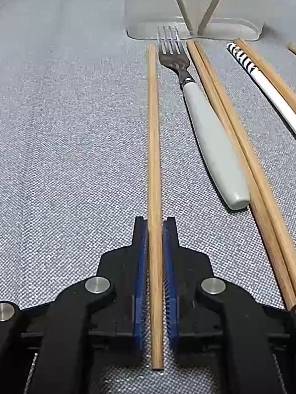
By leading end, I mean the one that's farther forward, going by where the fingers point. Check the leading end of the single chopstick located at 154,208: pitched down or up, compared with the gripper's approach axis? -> up
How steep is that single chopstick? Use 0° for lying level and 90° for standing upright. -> 2 deg
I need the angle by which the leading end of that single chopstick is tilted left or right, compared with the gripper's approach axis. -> 1 deg left
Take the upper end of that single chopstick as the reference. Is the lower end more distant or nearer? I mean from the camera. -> nearer
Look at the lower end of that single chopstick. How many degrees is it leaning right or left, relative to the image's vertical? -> 1 deg right
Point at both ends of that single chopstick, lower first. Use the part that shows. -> 157,370 and 152,44
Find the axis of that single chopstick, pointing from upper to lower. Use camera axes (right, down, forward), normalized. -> (0.00, 0.78, -0.62)
